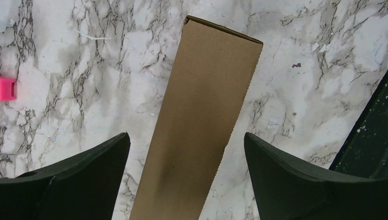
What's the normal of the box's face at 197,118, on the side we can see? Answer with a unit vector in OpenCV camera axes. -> x=-0.05, y=0.18, z=-0.98
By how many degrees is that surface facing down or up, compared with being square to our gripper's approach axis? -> 39 degrees up
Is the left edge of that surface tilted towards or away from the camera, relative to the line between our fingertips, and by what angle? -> 3 degrees away from the camera
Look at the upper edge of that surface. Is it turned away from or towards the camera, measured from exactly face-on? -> towards the camera
